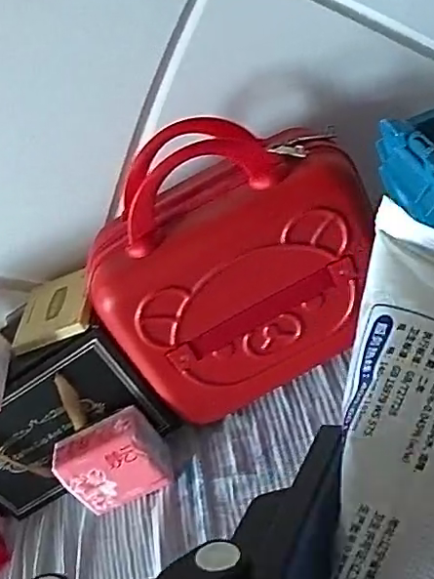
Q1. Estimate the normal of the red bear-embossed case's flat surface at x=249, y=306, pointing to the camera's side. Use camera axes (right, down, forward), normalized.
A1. [0.18, 0.52, -0.84]

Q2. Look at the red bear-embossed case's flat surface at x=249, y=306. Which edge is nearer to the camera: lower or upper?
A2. upper

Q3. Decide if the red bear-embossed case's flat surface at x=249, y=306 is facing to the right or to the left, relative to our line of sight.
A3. right

